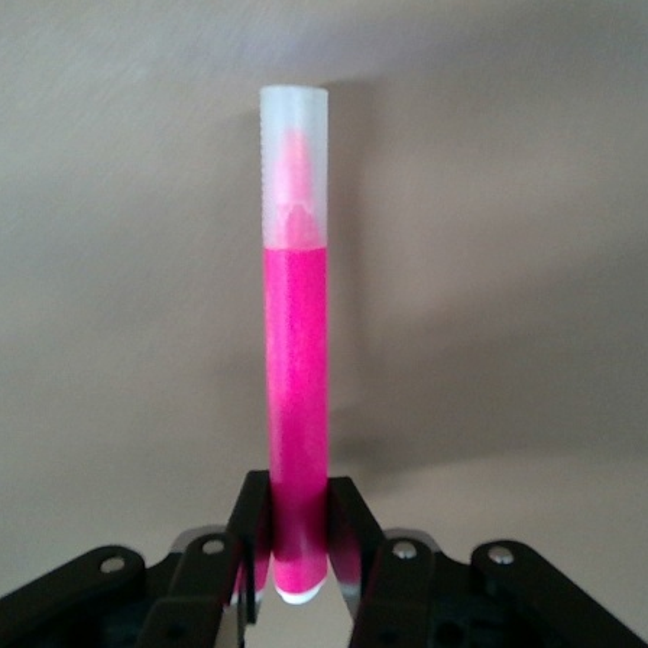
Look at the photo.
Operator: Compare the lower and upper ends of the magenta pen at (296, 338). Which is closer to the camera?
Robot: Upper.
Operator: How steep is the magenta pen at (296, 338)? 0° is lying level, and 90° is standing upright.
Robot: 12°.
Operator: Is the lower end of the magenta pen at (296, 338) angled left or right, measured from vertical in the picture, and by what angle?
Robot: Right by 1°.
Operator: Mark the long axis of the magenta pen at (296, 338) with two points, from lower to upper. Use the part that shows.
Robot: (300, 603) and (294, 86)
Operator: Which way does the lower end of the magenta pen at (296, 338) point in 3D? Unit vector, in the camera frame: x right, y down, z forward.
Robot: (0.00, 0.97, 0.22)
